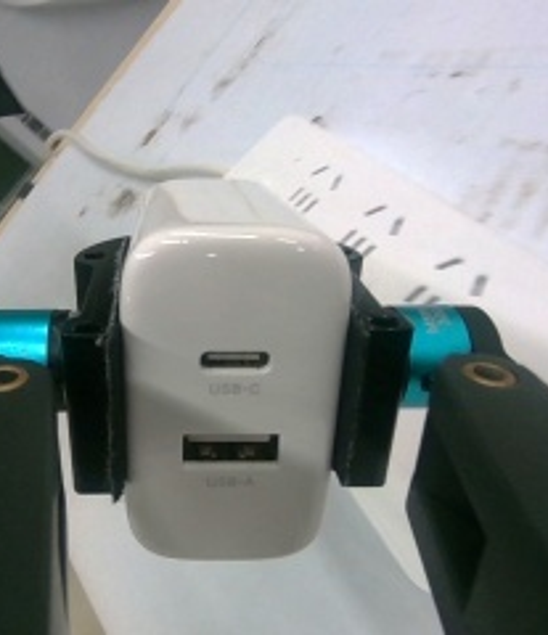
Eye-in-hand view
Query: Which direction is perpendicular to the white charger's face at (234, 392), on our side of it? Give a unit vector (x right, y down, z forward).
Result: (0.15, 0.33, -0.93)
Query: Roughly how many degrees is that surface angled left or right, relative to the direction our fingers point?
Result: left by 2 degrees
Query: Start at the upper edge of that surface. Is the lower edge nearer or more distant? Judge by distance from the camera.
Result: more distant
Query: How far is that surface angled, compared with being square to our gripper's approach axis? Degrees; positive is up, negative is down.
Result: -1
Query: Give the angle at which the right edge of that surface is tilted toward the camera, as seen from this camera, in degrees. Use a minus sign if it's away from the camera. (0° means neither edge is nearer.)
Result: -5
